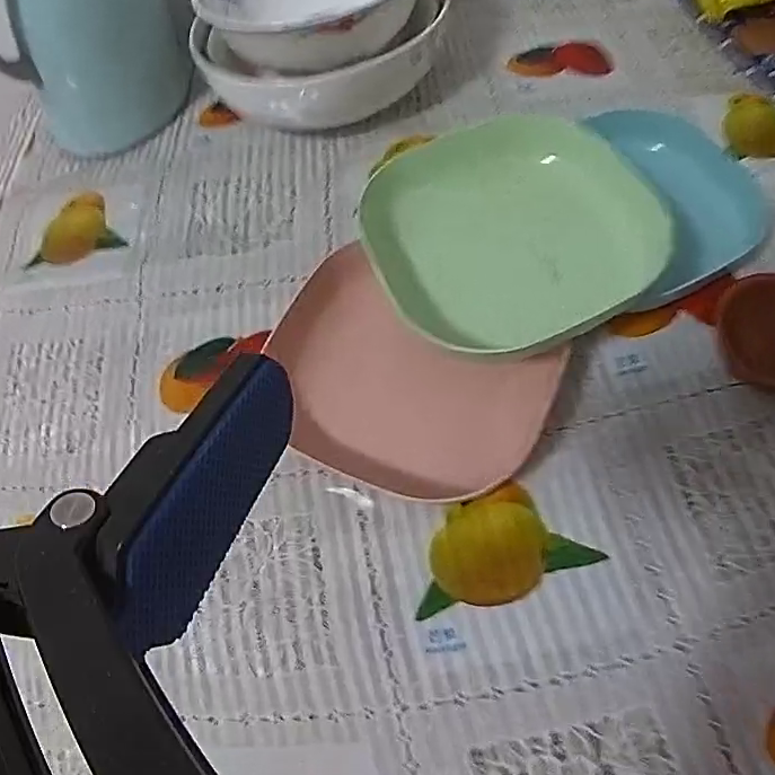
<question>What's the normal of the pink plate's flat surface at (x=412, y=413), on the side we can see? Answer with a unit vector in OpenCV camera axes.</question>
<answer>(-0.18, -0.45, -0.87)</answer>
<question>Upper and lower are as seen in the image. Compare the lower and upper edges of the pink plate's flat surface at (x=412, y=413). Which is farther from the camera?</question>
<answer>Upper</answer>
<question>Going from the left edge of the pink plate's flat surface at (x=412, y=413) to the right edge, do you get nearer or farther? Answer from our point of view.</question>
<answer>Nearer</answer>
